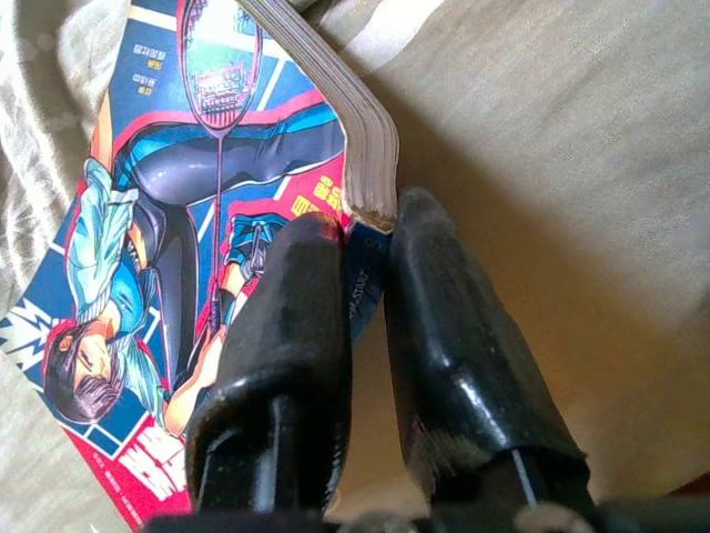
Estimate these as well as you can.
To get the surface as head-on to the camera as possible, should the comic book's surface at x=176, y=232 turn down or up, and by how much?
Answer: Turn it up by 3°
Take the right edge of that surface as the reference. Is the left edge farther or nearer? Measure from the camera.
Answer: Farther
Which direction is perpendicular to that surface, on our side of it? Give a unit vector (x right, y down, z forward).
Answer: [-0.53, 0.08, -0.84]
